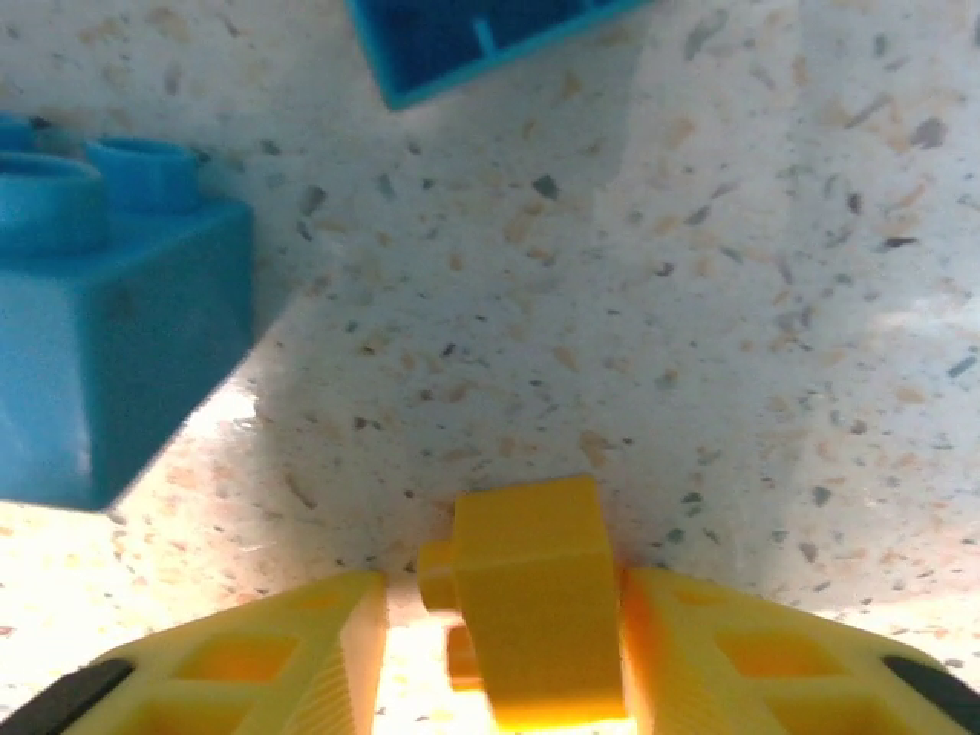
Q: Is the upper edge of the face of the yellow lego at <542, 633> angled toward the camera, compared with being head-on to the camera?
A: yes
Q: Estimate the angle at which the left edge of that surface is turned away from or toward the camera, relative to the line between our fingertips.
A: 0 degrees
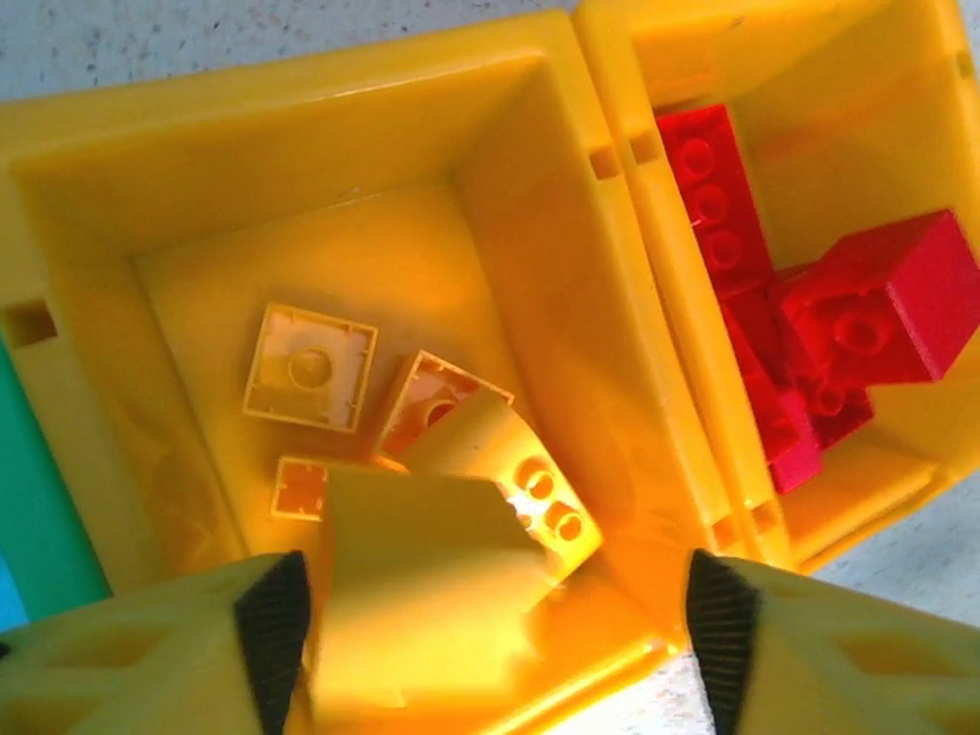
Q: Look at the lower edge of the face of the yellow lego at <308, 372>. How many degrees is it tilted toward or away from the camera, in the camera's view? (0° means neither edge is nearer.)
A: away from the camera by 2 degrees
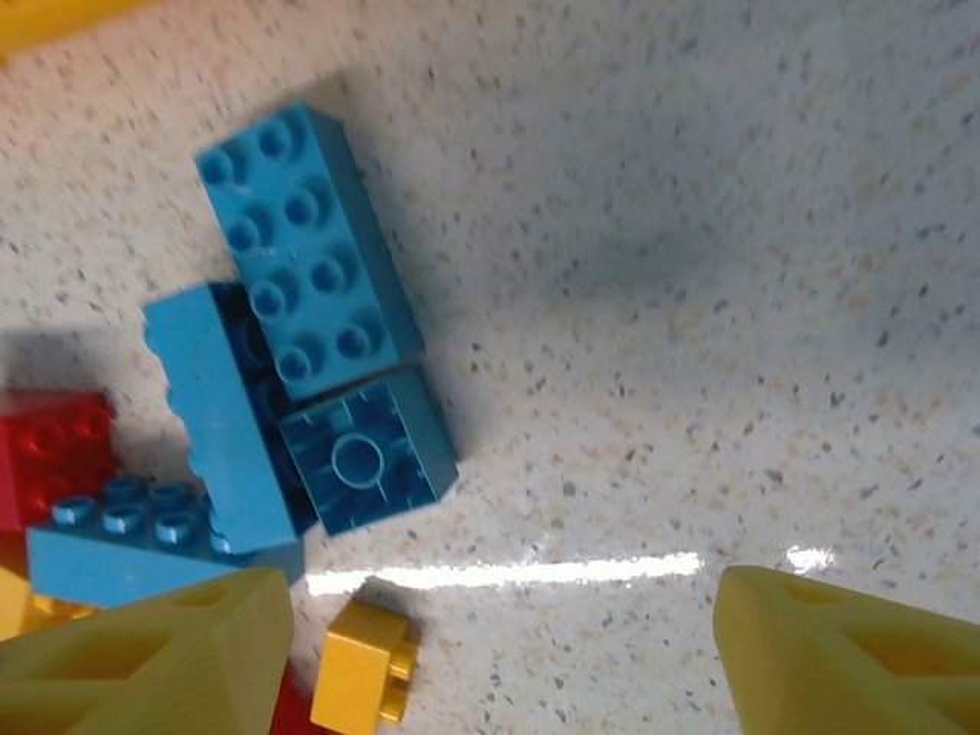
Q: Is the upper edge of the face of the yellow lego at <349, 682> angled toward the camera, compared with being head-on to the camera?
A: yes
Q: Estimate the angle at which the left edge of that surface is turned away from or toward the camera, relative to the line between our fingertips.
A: away from the camera by 9 degrees
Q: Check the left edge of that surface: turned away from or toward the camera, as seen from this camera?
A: away from the camera
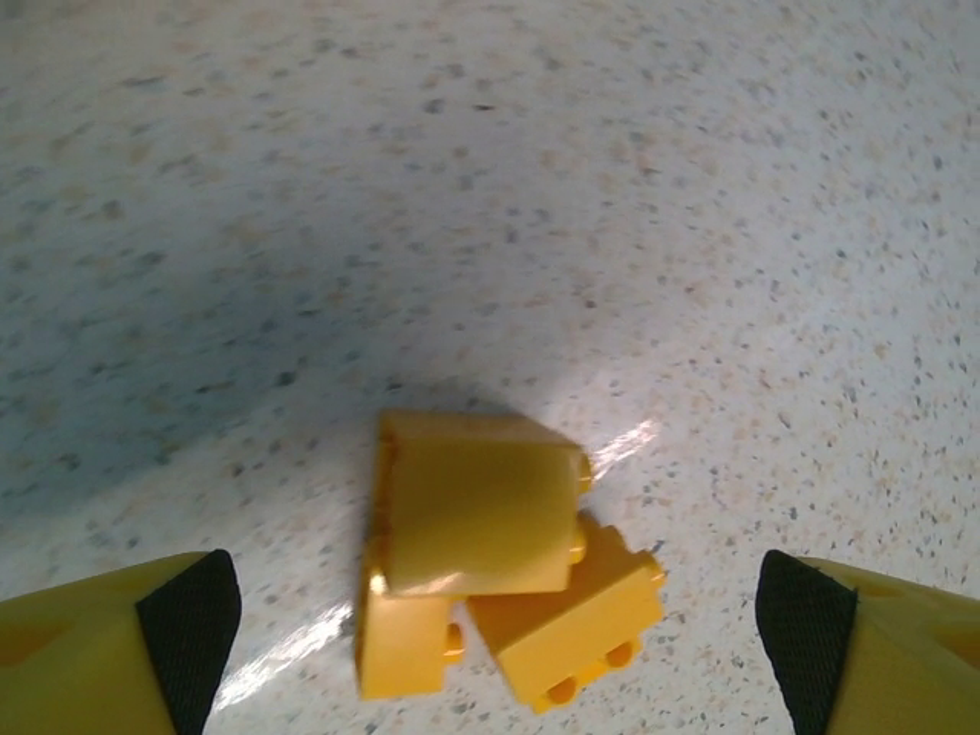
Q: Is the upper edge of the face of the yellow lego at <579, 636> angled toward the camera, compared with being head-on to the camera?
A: yes
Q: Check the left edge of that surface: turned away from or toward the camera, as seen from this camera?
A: toward the camera
